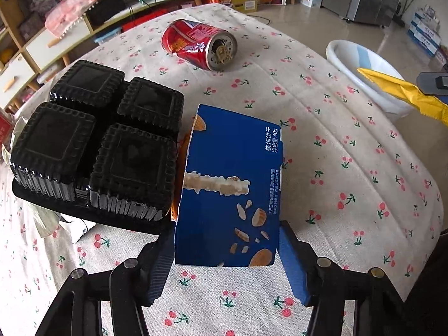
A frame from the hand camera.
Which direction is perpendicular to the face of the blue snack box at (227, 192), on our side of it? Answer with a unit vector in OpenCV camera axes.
[0.28, -0.21, -0.94]
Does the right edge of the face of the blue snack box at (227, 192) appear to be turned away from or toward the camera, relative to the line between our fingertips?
away
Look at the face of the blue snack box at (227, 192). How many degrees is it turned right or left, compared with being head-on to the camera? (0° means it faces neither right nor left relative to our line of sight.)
17° right
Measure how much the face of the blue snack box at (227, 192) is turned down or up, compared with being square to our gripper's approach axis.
26° up
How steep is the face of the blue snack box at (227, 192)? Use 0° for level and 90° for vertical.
23°
